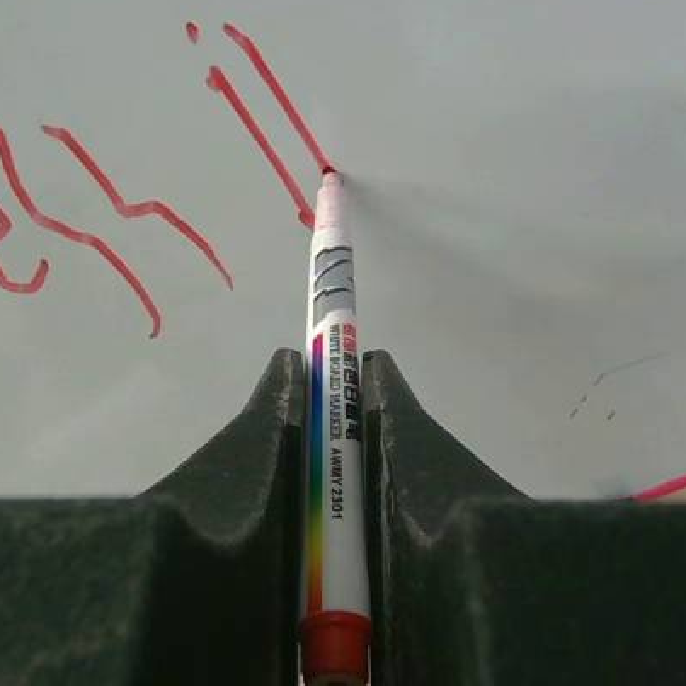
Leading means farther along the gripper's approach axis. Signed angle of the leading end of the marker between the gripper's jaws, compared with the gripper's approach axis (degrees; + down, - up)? 13
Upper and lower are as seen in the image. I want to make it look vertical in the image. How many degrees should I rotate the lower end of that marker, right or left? Turn it 1° left
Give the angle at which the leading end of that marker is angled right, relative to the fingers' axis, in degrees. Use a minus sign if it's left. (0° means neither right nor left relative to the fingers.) -1
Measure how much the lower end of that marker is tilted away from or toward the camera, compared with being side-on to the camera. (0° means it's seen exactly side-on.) 53° toward the camera
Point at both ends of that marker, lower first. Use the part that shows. column 338, row 685 and column 329, row 169
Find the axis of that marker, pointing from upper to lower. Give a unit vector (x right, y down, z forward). x=0.02, y=0.62, z=-0.79
